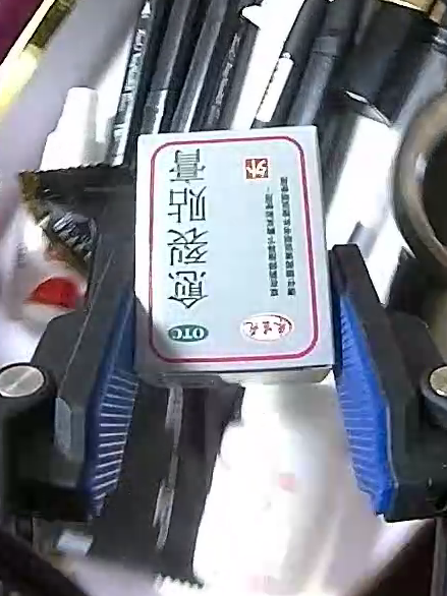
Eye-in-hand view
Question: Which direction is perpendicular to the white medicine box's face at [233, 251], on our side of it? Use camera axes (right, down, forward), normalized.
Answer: [-0.22, -0.26, -0.94]

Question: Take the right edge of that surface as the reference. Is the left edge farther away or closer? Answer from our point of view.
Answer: Farther away

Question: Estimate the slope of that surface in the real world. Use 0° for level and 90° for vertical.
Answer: 21 degrees

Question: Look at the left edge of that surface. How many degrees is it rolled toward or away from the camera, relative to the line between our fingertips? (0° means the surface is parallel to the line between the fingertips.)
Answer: 12 degrees away from the camera

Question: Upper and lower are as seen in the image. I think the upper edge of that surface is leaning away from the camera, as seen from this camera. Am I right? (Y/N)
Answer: Y

